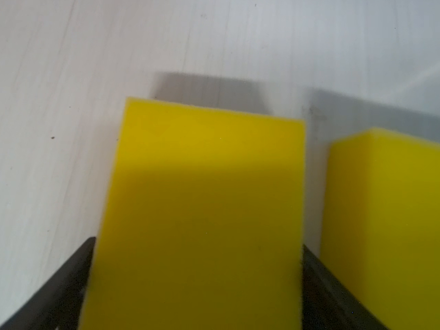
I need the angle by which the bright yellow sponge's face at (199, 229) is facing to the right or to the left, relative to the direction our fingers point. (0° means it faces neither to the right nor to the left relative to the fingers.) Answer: 0 degrees
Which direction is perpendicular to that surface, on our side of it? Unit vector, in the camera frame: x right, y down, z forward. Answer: x=0.11, y=-0.06, z=-0.99
